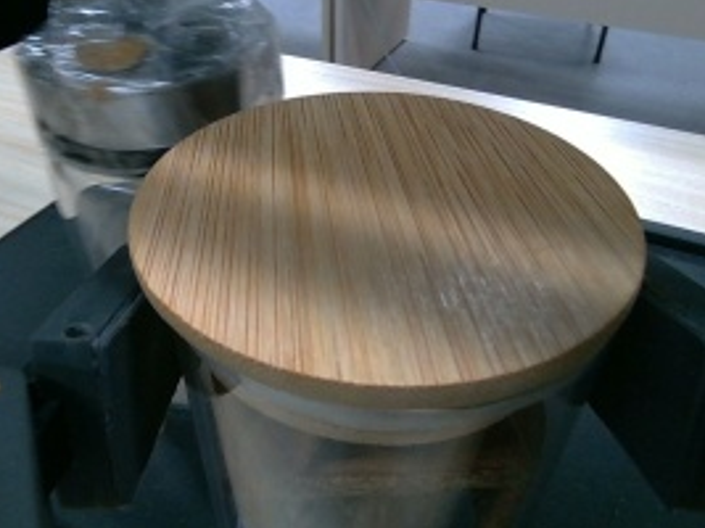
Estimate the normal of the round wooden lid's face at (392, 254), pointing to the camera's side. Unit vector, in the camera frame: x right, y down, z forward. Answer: x=0.05, y=-0.76, z=-0.65
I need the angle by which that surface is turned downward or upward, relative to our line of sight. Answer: up by 51°
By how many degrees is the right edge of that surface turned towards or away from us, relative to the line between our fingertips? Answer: 0°
